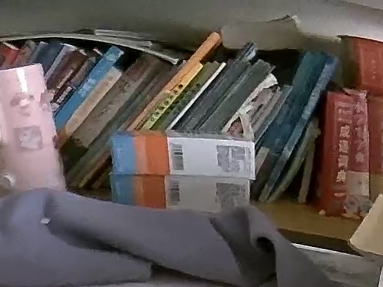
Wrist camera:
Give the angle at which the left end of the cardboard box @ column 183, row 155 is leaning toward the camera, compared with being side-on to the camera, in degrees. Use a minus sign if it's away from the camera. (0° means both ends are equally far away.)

1

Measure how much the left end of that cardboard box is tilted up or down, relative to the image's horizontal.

up by 3°

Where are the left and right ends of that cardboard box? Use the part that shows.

column 111, row 153 and column 255, row 160

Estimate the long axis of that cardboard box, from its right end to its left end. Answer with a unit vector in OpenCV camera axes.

x=-1.00, y=0.01, z=-0.04

